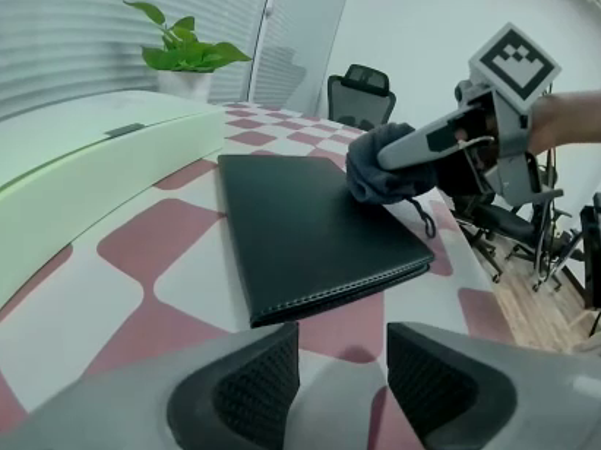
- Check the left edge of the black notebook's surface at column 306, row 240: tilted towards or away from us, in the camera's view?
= towards
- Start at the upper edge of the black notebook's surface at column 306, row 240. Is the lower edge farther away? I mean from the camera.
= no
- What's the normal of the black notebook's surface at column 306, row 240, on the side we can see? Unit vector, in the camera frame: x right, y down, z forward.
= (0.14, -0.79, -0.60)
